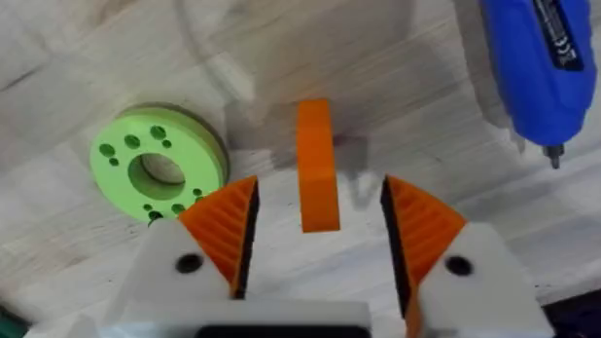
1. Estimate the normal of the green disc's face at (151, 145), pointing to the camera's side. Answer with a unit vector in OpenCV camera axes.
(-0.03, 0.51, -0.86)
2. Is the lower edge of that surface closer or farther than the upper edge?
farther
